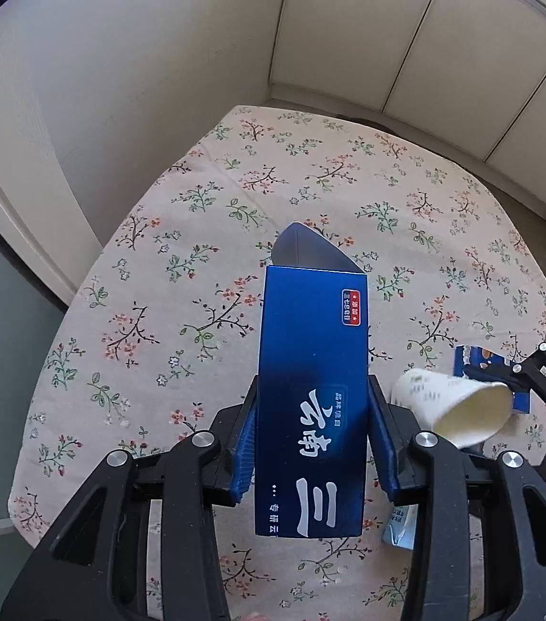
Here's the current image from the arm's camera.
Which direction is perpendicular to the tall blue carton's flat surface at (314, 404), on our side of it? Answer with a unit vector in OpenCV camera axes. x=-0.01, y=-0.24, z=-0.97
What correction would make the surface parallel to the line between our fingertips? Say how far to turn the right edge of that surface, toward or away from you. turn it toward me by 7 degrees
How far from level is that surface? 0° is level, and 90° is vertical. 11 degrees
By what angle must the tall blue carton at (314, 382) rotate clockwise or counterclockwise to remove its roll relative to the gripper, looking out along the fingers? turn it counterclockwise by 3 degrees
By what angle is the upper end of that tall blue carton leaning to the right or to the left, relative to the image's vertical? to the right by 3 degrees
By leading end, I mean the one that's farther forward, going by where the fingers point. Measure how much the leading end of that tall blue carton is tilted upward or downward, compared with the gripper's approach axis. upward by 60 degrees
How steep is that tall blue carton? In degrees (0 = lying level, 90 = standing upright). 10 degrees
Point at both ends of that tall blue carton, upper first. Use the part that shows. (321, 225) and (307, 538)
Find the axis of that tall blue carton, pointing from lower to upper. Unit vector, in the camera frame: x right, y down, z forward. x=0.08, y=-0.97, z=0.24
